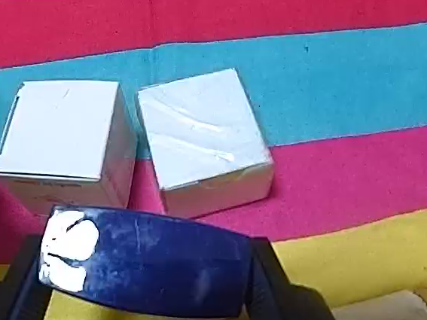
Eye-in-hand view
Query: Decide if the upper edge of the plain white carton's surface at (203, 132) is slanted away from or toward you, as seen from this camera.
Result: Away from me.
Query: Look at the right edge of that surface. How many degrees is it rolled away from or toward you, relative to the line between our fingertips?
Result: Toward me by 7 degrees.
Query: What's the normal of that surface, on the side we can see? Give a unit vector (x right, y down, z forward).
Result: x=0.00, y=-0.45, z=-0.90
